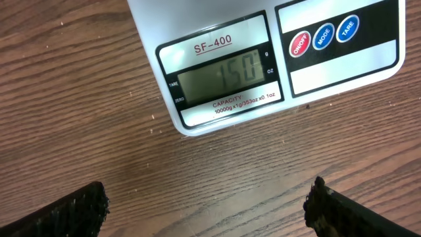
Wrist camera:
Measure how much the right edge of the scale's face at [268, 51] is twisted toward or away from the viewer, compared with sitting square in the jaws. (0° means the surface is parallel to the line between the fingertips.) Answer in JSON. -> {"direction": "away", "degrees": 1}
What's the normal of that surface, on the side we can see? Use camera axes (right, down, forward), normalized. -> x=0.02, y=0.32, z=-0.95
